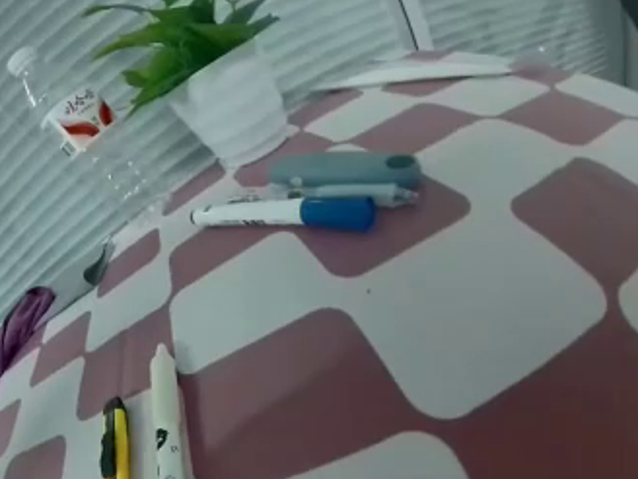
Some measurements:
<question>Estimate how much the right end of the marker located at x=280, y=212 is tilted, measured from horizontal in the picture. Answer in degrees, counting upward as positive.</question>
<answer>0</answer>
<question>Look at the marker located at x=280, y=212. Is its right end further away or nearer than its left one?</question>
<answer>Nearer</answer>
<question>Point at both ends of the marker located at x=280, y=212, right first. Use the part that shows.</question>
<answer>x=374, y=214 and x=191, y=216</answer>
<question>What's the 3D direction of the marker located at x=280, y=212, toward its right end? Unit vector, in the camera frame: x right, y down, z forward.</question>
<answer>[0.85, 0.08, -0.52]</answer>
